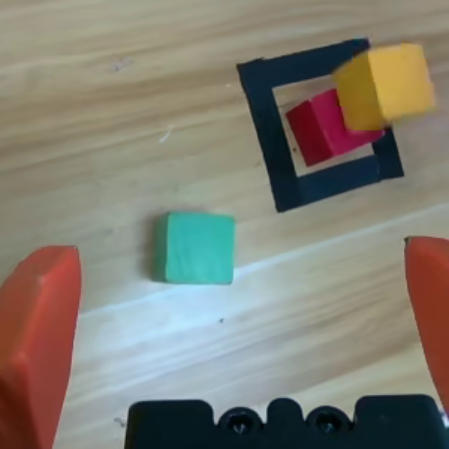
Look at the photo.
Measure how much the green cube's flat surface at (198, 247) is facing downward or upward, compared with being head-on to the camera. Up by 2°
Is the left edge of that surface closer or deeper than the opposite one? Closer
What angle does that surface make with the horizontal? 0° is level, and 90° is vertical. 1°
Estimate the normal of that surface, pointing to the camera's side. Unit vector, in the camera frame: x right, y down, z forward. x=0.29, y=-0.08, z=-0.95
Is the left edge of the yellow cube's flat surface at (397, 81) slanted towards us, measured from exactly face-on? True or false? True
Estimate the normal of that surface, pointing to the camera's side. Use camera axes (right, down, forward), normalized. x=0.26, y=-0.02, z=-0.97
